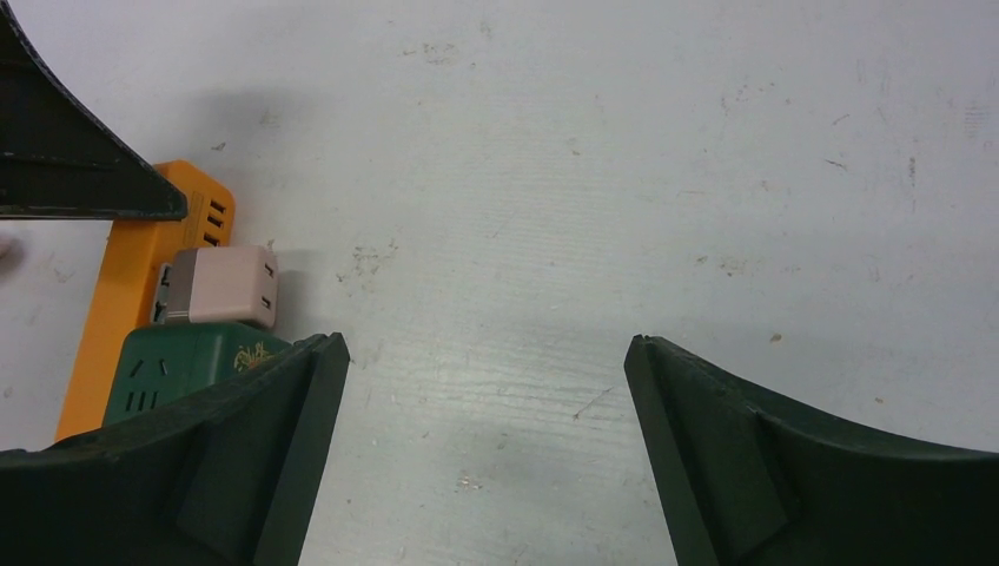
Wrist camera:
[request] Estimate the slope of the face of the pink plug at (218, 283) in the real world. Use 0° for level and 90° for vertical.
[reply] 16°.
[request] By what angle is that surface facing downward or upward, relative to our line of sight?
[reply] 25° upward.
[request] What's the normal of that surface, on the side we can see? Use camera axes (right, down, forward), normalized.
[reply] [0.04, -0.39, -0.92]
